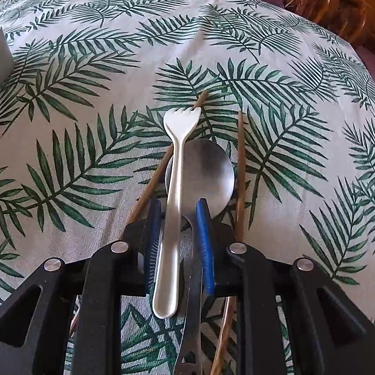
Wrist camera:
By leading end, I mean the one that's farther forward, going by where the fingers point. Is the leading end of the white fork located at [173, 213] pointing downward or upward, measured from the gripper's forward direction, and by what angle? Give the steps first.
Ends: upper [182, 106]; lower [164, 318]
Axis, lower to upper (right, down, forward): x=0.06, y=-0.97, z=0.24
Fingers: x=-0.04, y=-0.41, z=0.91
Result: Up by 52 degrees.
